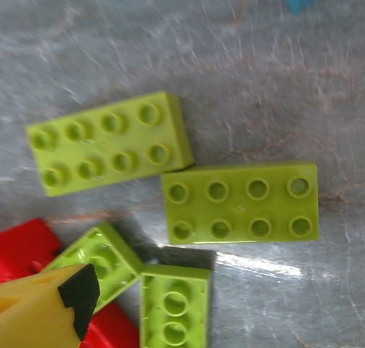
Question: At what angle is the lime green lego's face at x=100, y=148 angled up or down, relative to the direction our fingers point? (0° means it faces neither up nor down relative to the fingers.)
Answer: 16° up

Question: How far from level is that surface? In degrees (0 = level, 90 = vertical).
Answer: 1°

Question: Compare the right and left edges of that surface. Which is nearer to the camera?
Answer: the right edge

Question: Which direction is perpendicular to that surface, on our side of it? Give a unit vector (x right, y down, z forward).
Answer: [-0.27, 0.17, -0.95]

